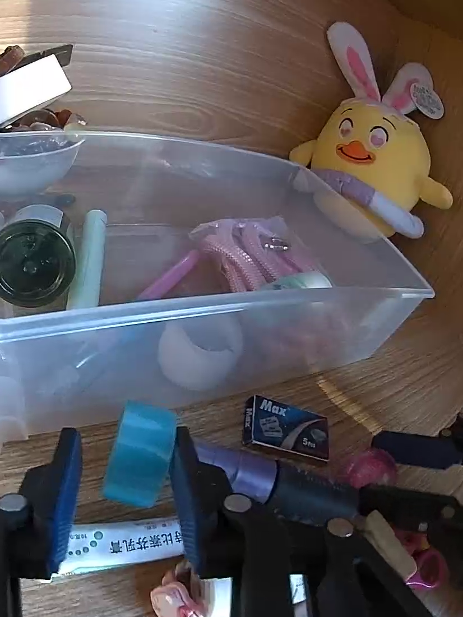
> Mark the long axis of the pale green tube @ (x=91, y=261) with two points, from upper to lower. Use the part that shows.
(x=99, y=210) and (x=84, y=312)
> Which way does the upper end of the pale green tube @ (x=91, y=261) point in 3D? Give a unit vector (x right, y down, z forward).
[-0.19, -0.70, 0.69]
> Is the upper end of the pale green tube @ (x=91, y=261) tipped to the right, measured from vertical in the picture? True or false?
True
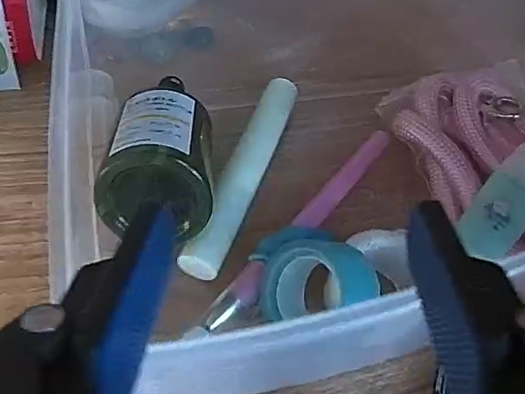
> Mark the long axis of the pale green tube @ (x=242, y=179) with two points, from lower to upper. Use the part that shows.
(x=198, y=280) and (x=286, y=78)
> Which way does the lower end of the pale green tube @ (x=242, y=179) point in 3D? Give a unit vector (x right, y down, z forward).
[-0.30, 0.76, -0.57]
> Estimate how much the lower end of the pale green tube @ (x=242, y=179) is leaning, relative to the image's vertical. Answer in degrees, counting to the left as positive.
24
